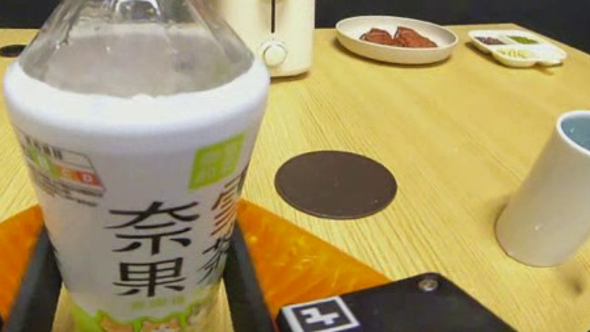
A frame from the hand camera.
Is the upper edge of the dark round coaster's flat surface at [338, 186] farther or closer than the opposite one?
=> Farther.
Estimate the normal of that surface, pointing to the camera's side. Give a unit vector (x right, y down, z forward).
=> [0.06, -0.74, -0.67]
